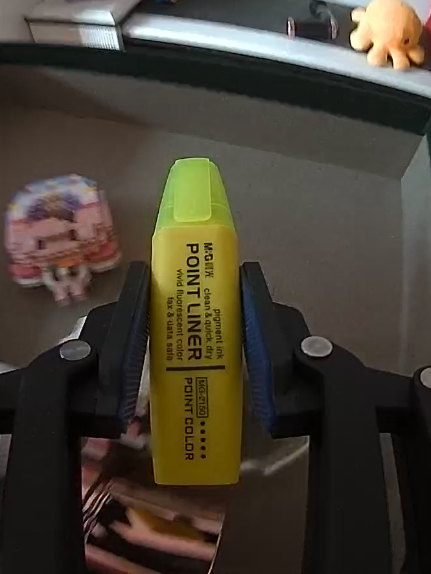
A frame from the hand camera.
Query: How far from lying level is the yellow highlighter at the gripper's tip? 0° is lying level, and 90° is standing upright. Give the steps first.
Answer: Ends: upper 195,158; lower 197,485
Axis, lower to upper (right, down, forward): x=-0.03, y=-0.95, z=0.30
Up: x=0.03, y=-0.40, z=-0.92
Result: 6°
